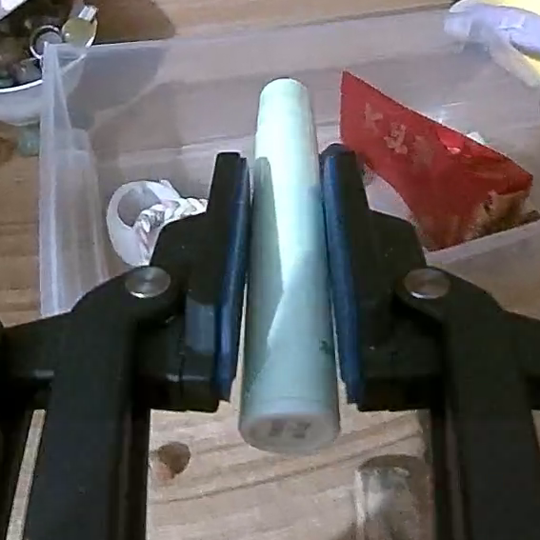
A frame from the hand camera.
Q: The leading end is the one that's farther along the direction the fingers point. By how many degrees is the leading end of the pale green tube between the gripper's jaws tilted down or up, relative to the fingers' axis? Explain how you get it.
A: Ends: upper <286, 78>; lower <289, 453>
Axis, lower to upper (right, down, forward): x=0.02, y=-0.80, z=0.60
Fingers: x=0.02, y=-0.64, z=0.77
Result: 14° up
